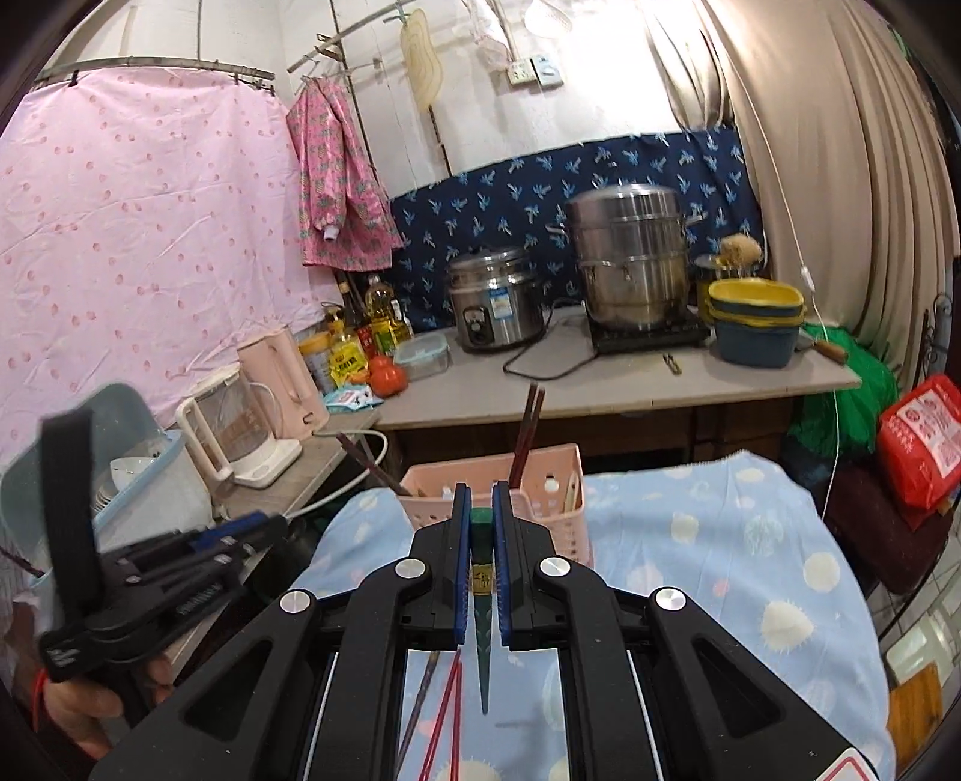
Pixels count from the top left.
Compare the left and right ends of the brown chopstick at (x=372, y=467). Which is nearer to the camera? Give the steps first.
Ends: right (x=409, y=498); left (x=335, y=435)
Axis, left to right (right, down, forward): (0.47, 0.66, 0.59)
Result: left

